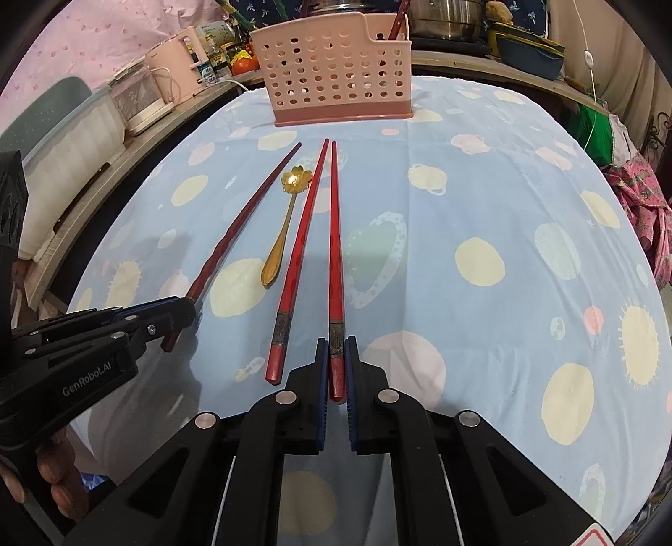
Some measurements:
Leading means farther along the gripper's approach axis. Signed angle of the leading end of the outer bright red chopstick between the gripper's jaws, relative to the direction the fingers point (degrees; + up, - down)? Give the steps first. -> Ends: upper x=334, y=141; lower x=338, y=402
Axis, lower to upper (right, down, forward): x=-0.01, y=-0.79, z=0.61
Fingers: x=0.00, y=-0.22, z=0.98
Result: 40
